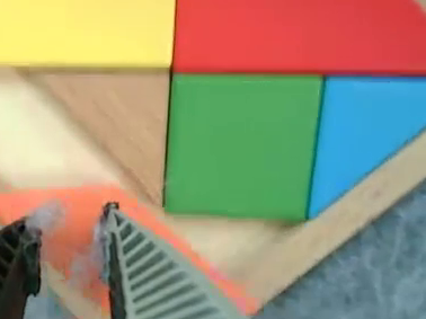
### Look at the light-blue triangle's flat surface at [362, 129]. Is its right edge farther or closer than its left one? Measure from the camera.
farther

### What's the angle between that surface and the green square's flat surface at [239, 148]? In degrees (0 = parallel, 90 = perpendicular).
3°

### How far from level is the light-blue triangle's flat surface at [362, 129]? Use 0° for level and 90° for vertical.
4°

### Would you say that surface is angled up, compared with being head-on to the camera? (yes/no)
no

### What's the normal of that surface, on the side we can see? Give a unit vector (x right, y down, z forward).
[0.10, 0.23, -0.97]

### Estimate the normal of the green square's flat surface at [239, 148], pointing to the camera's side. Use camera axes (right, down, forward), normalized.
[0.15, 0.26, -0.95]

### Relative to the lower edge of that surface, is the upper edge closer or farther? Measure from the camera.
closer

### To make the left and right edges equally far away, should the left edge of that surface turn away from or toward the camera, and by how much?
turn it away from the camera by 12°

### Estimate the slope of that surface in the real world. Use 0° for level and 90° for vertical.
3°

